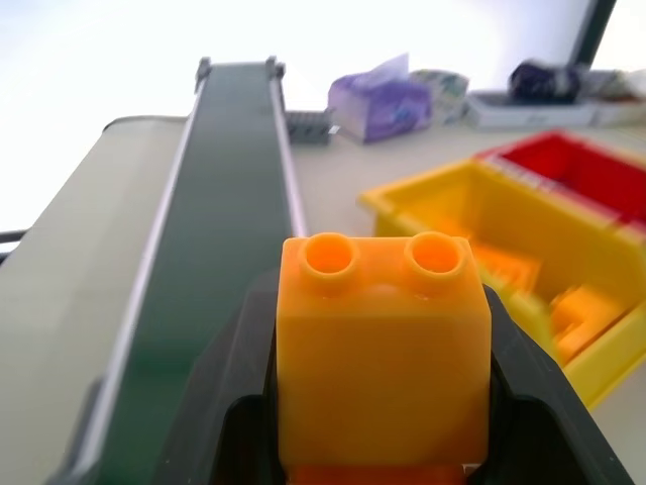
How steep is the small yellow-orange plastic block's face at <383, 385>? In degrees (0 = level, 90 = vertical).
59°.

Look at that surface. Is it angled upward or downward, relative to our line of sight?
Down.

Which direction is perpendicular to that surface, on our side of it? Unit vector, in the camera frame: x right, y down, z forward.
x=-0.03, y=0.10, z=-0.99

